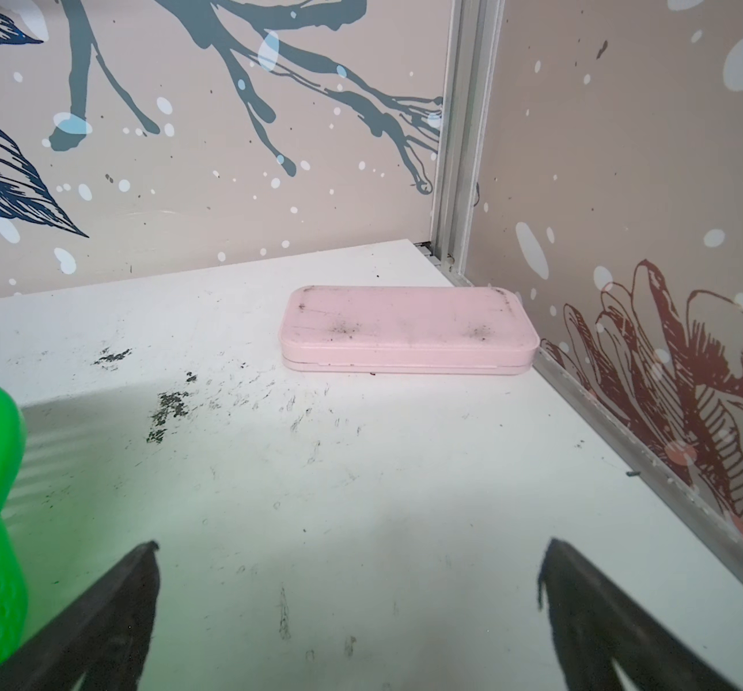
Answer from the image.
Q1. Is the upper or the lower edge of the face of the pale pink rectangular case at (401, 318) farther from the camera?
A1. the upper edge

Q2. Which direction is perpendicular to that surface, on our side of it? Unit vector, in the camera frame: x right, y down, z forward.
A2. (0.02, -0.78, -0.63)

